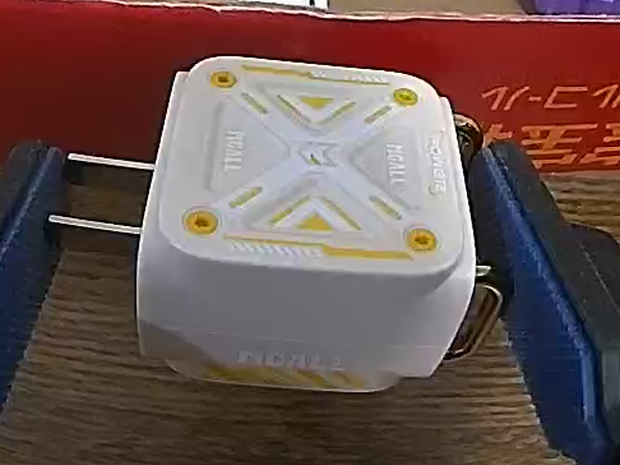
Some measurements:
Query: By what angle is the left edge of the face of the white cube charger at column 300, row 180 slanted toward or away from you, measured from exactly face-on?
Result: 8 degrees toward me
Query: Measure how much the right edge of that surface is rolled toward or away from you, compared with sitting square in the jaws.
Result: 4 degrees away from me
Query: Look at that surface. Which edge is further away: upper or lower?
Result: The upper edge
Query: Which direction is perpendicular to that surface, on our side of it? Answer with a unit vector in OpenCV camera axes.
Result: [0.12, -0.58, -0.81]
